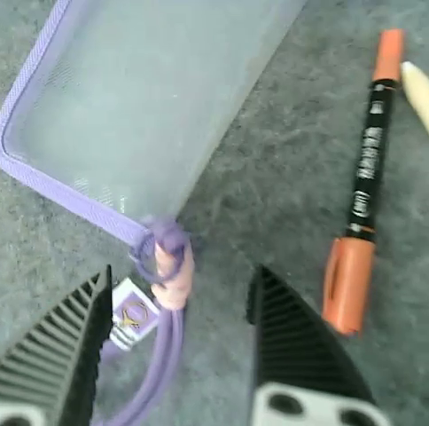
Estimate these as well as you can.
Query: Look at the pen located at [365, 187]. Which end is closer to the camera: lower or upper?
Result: The lower end
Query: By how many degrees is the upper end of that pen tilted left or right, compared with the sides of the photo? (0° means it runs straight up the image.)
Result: 10 deg right
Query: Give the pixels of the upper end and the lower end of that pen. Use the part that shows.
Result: [392, 29] and [339, 332]
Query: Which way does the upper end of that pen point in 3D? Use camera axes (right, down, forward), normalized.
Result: (0.21, -0.96, 0.16)
